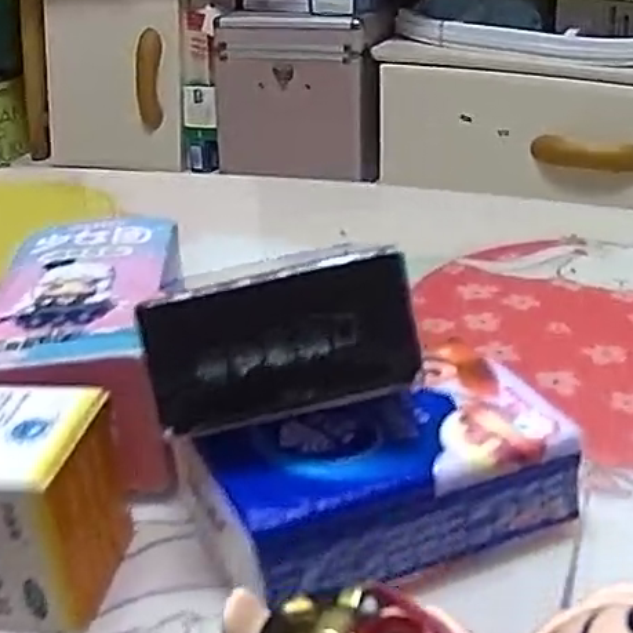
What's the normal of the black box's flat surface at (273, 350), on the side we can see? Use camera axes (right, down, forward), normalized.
x=0.14, y=0.15, z=-0.98

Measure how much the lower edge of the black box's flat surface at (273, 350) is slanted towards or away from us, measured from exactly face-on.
away by 11°

